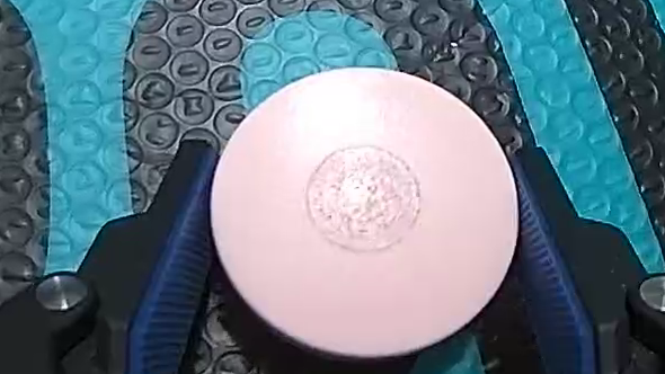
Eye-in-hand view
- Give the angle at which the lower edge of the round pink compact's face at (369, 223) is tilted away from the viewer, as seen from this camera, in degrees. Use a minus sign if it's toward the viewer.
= -14
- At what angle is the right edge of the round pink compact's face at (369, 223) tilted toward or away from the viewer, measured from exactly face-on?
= 6 deg away.
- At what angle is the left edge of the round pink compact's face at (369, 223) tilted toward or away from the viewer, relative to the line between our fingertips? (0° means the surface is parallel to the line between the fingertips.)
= 4 deg toward.
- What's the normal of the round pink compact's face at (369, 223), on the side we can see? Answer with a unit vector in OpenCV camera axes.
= [0.05, -0.29, -0.96]
